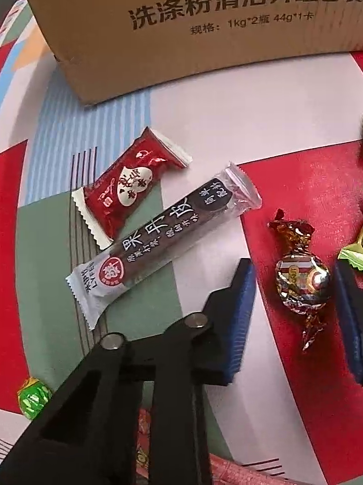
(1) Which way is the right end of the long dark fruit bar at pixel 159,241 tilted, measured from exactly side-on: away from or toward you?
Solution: toward
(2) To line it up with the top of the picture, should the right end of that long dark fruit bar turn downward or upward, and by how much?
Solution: turn it 35° down
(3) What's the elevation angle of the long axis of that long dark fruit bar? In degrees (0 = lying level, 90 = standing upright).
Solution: 1°
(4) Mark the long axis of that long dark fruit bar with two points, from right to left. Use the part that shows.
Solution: 250,179 and 72,304
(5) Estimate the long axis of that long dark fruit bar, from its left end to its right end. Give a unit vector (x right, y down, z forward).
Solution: x=0.82, y=-0.56, z=-0.08
